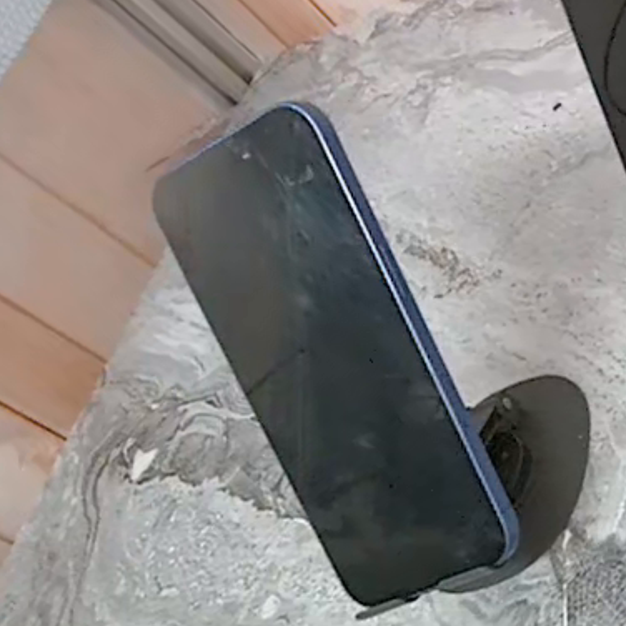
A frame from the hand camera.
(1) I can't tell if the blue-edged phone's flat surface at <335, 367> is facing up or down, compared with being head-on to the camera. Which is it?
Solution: Down
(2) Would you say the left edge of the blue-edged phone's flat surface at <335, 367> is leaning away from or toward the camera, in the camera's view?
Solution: Away
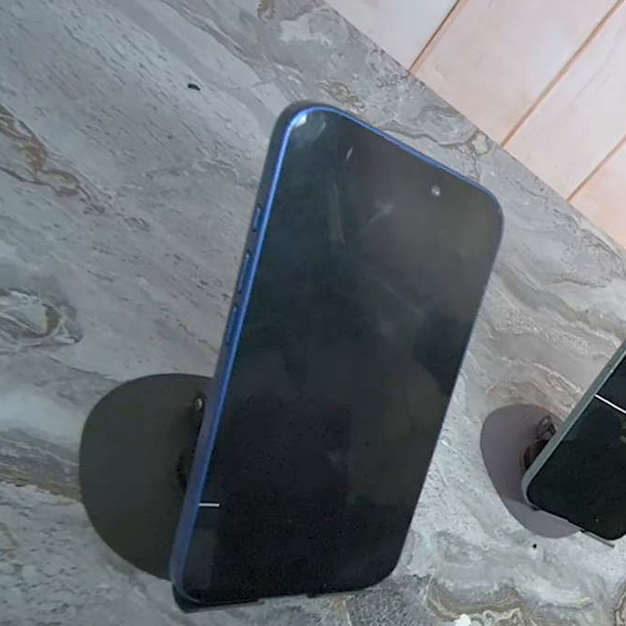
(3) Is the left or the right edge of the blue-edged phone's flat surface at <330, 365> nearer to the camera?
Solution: Left
